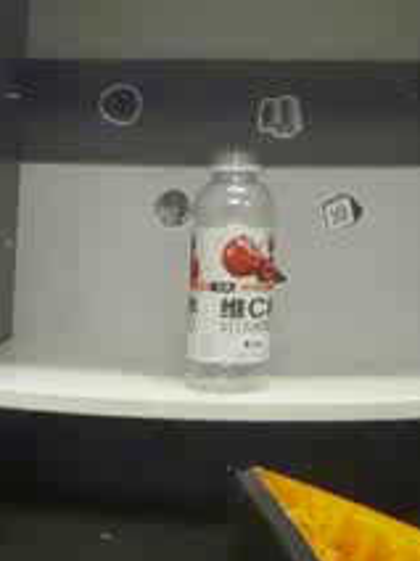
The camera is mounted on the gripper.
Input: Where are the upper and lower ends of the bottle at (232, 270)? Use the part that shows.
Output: (235, 149) and (225, 390)
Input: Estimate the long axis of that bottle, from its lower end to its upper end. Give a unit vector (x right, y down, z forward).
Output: (0.03, -1.00, -0.07)
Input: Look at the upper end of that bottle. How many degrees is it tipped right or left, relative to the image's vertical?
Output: 2 degrees right.
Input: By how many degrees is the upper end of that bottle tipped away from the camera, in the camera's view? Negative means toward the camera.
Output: -3
